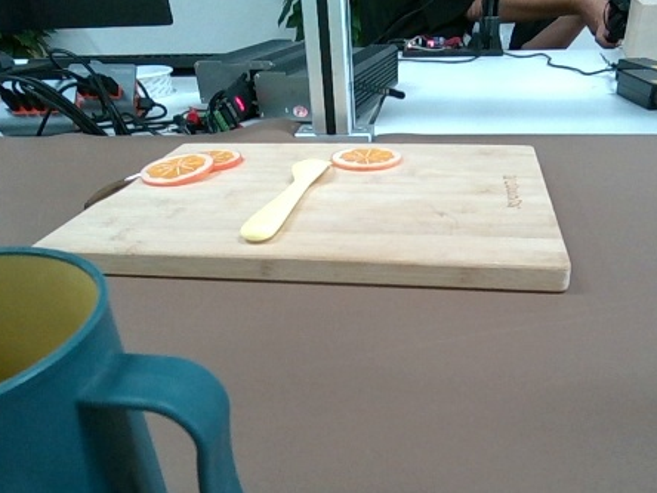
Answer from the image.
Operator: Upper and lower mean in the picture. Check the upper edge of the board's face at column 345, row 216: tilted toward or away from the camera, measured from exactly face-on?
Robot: Away.
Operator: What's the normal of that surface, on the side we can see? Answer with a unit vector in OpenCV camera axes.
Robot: x=-0.07, y=-0.90, z=-0.43
